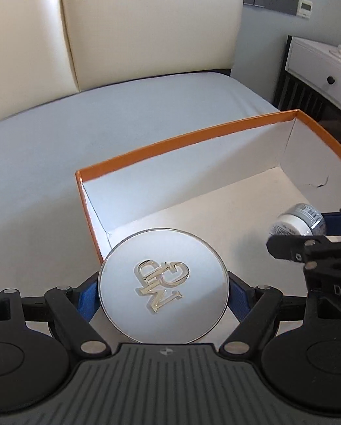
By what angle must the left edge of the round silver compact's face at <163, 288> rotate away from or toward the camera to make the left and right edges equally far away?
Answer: turn it away from the camera by 2°
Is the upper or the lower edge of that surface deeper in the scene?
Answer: upper
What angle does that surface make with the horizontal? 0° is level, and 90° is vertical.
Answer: 3°
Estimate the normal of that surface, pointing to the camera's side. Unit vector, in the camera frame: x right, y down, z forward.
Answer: (0.06, -0.58, -0.81)
